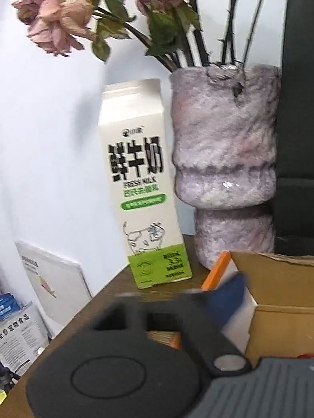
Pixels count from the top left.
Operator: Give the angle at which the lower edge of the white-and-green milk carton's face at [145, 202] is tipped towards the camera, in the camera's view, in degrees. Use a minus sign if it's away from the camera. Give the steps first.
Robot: Normal (right, down, forward): x=0.03, y=0.33, z=-0.94
Result: -18
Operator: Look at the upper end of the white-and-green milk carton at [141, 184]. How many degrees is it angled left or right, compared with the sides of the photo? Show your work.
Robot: Ends: upper [129, 81]; lower [166, 284]
Result: Left by 10 deg
